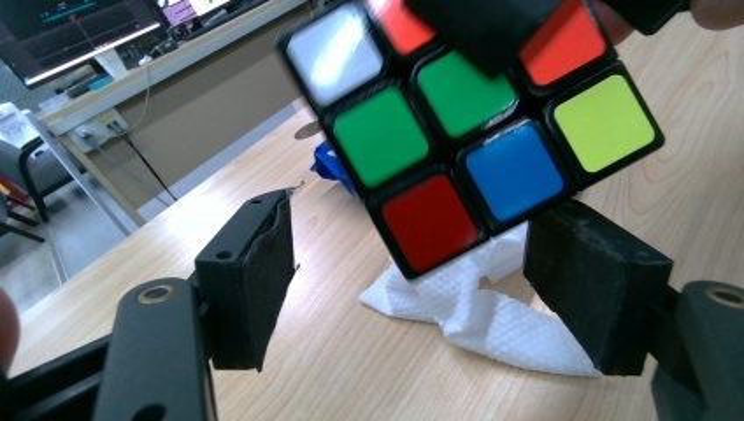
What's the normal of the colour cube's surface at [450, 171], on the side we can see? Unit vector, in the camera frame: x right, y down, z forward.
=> x=0.00, y=0.22, z=-0.98
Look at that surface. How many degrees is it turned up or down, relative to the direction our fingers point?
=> 5 degrees up
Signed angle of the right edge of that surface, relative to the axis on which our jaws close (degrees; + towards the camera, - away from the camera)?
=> 0
